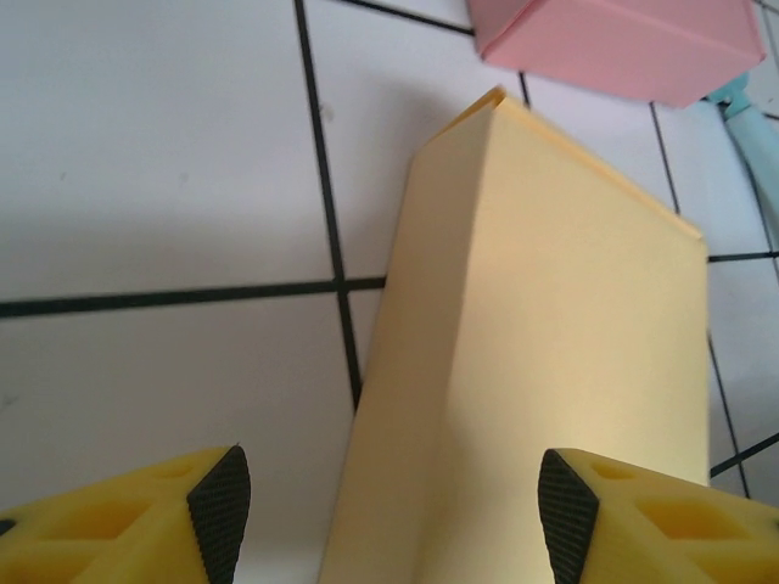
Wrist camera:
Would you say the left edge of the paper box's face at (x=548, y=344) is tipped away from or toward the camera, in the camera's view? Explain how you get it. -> Normal (right, down, forward): x=0.49, y=-0.18, z=-0.85
Result: toward
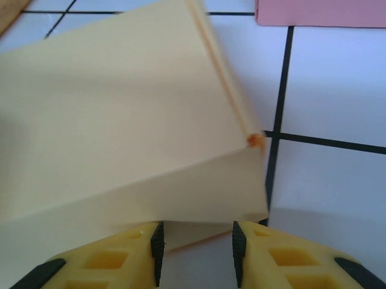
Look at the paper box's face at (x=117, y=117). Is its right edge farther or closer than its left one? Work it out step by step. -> Normal (right, down, forward): x=-0.18, y=-0.47, z=-0.86
Result: closer
